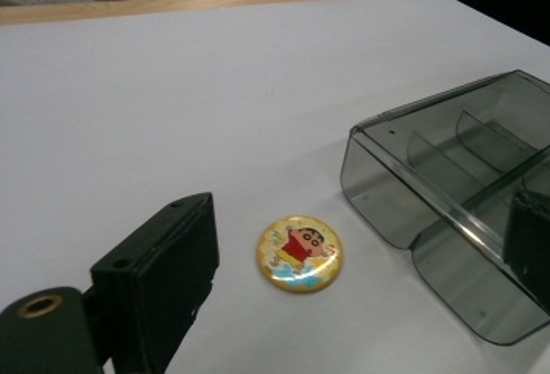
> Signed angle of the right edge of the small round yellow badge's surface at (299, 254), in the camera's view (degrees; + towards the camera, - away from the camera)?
-6
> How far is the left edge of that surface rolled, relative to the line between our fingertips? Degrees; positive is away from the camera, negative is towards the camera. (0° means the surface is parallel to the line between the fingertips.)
-9
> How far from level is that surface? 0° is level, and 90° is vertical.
3°
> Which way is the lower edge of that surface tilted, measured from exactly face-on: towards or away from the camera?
towards
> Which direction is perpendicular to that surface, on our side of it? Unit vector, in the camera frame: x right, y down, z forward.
x=0.04, y=-0.65, z=-0.76
